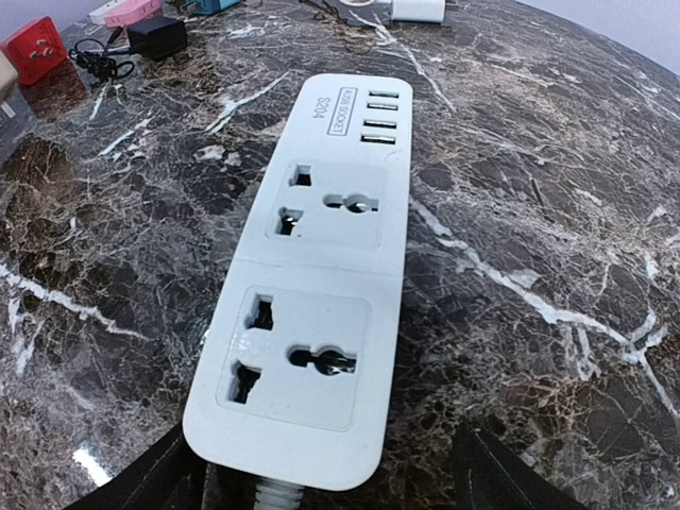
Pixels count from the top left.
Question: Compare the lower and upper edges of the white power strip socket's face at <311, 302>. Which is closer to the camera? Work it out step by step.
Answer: Normal (right, down, forward): (-0.04, -0.54, -0.84)
Result: lower

